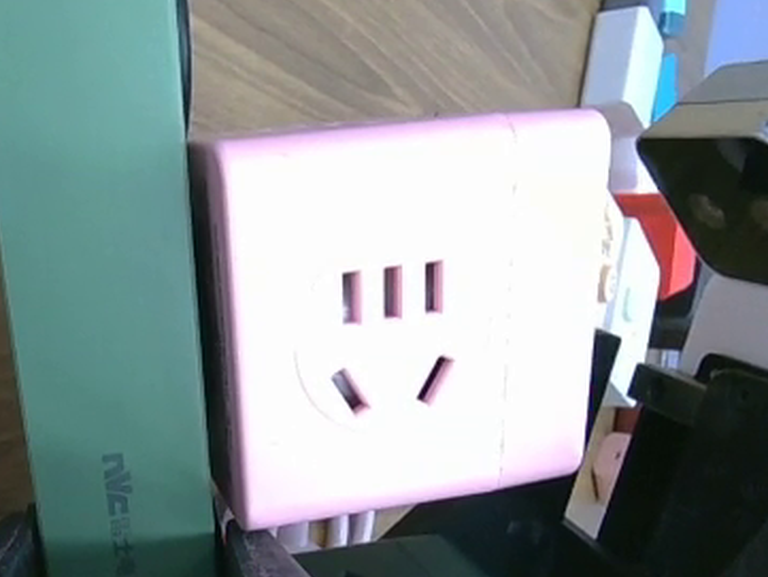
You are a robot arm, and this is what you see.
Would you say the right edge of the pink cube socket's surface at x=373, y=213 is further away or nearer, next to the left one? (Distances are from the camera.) Further away.
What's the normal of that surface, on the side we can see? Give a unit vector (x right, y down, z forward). (0.40, 0.14, -0.91)
